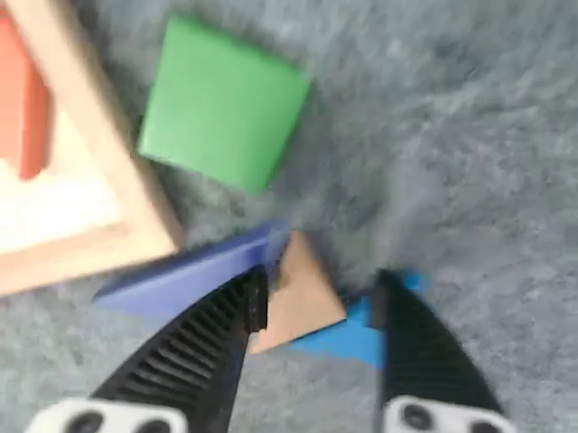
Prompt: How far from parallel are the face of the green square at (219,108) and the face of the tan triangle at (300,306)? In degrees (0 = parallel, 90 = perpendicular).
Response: 7°.

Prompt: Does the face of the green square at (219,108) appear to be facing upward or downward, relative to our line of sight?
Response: Down.

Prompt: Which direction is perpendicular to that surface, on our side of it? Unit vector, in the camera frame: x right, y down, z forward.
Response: x=0.01, y=0.48, z=-0.88

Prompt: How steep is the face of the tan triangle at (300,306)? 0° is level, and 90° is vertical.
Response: 3°.

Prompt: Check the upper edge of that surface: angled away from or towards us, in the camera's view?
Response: Towards.

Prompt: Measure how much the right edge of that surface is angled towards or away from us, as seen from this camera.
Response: 5° towards.

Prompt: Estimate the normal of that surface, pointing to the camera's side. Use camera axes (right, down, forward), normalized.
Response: x=-0.09, y=0.41, z=-0.91

